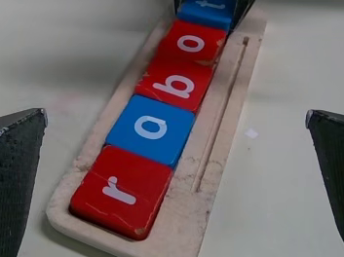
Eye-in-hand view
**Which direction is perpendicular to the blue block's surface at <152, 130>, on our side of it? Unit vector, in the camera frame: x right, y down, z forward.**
(0.08, -0.63, -0.77)

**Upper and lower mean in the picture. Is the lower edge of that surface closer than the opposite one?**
yes

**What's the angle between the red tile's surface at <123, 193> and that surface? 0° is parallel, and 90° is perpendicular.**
1 degree

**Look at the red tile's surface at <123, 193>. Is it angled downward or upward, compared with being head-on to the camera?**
up

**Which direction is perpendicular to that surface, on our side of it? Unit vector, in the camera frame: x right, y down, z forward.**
(0.07, -0.62, -0.78)

